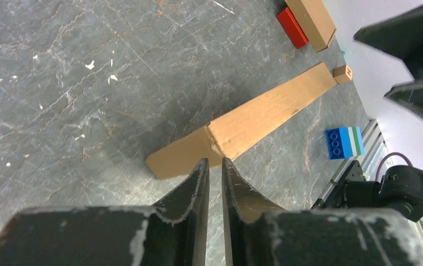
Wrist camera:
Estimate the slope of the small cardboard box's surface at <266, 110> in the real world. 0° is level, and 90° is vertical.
10 deg

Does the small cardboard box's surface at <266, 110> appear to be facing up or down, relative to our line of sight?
Up

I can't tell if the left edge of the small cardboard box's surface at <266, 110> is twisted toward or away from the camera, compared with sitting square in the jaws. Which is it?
Toward

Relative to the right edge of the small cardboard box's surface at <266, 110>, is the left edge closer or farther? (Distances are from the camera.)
Closer

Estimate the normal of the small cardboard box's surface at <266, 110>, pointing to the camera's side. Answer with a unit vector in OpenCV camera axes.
x=0.51, y=-0.32, z=-0.80

